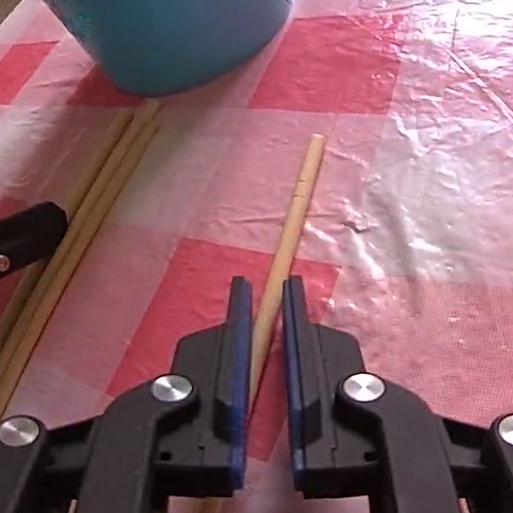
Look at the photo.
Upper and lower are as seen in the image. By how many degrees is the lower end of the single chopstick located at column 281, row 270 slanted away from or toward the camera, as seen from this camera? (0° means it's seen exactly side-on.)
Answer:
26° toward
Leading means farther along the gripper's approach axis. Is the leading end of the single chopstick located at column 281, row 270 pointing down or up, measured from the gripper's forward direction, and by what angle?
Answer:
39° up
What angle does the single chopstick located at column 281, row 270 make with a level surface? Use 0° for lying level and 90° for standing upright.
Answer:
1°
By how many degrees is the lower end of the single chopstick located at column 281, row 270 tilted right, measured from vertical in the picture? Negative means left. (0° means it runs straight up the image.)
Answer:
-15
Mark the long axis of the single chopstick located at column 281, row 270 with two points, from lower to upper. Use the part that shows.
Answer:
column 242, row 405 and column 317, row 134
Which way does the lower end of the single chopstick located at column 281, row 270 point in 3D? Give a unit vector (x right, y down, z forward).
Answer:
(-0.27, 0.87, -0.42)
